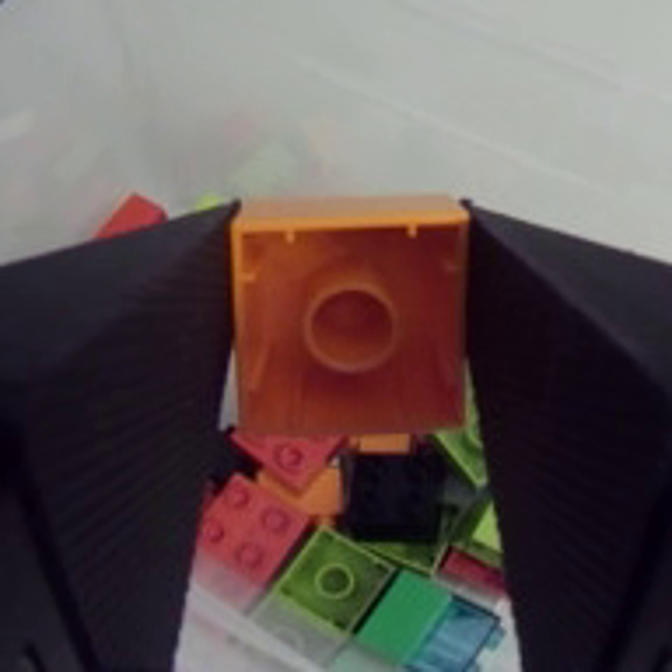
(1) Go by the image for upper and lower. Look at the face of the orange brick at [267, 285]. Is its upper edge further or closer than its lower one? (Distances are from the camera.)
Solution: closer
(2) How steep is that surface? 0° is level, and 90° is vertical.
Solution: 47 deg
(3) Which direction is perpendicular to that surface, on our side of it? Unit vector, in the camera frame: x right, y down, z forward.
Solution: [0.03, 0.41, -0.91]
